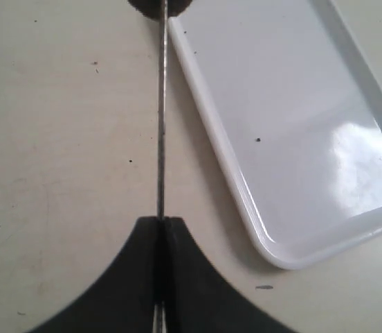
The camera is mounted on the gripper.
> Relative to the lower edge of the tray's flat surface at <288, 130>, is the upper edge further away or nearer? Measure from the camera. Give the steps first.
Normal (right, down, forward): (0.31, -0.31, -0.90)
Result: Further away
